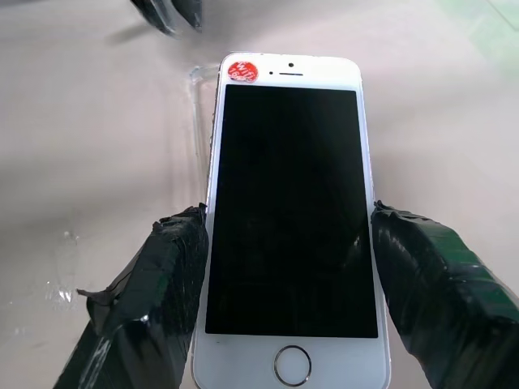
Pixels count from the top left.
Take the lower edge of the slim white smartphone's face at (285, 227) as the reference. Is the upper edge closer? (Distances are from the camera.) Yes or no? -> no
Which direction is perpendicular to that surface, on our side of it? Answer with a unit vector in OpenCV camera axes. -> (0.02, -0.38, -0.92)
